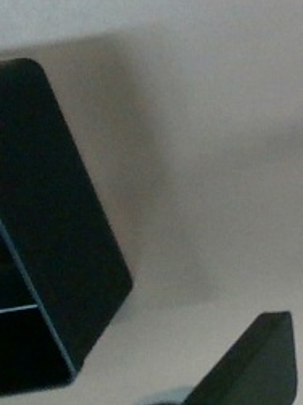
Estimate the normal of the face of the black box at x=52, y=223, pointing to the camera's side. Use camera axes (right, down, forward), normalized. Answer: x=0.89, y=-0.16, z=-0.43
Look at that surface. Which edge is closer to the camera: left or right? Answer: Left
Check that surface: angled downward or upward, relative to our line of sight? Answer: Up
